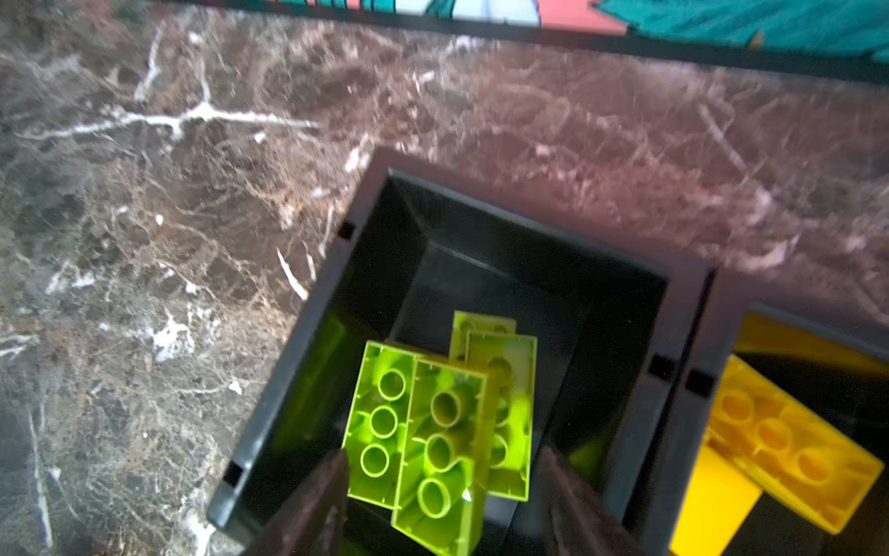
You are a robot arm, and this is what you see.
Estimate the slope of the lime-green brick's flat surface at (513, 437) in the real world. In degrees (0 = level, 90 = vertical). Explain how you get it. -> Normal (right, down, forward): (-0.06, -0.18, -0.98)
Up: (-0.15, -0.20, -0.97)
Result: 5°
